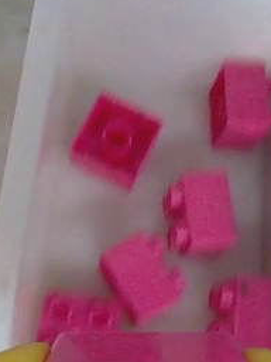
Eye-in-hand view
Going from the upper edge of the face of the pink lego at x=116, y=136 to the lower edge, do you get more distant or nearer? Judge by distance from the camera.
Nearer
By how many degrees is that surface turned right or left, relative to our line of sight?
2° right
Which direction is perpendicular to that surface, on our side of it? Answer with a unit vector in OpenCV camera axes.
(0.07, -0.19, -0.98)
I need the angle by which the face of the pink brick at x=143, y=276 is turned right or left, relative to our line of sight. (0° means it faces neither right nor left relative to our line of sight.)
7° right
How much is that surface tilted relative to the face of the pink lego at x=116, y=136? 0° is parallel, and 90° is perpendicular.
6°
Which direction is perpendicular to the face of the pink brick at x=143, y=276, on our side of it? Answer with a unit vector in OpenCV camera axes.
(0.10, -0.29, -0.95)
